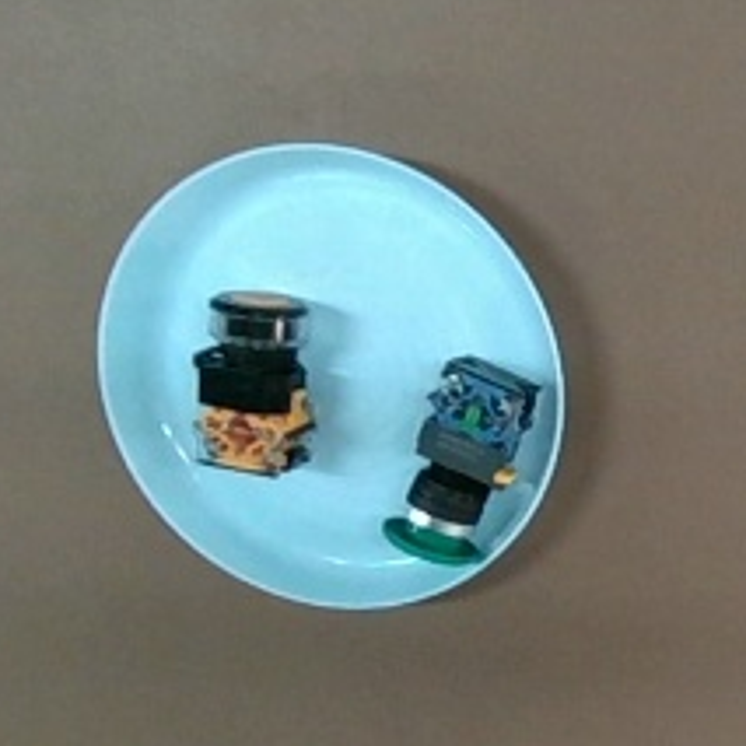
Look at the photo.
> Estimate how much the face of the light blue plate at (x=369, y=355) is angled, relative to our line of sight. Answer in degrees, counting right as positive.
-21
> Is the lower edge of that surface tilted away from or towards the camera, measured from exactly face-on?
away
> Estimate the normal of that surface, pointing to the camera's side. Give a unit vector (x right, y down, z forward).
x=-0.36, y=0.15, z=-0.92
